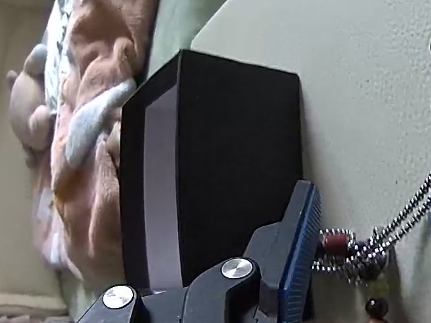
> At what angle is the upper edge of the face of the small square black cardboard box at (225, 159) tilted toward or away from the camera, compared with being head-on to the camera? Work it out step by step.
Normal (right, down, forward): (0.42, -0.16, -0.89)
Result: 11° away from the camera.
